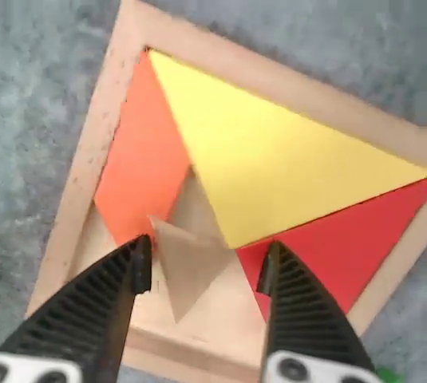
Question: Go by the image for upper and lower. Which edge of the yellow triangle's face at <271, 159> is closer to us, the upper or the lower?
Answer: upper

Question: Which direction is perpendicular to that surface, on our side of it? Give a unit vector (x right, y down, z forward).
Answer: (0.04, 0.31, -0.95)

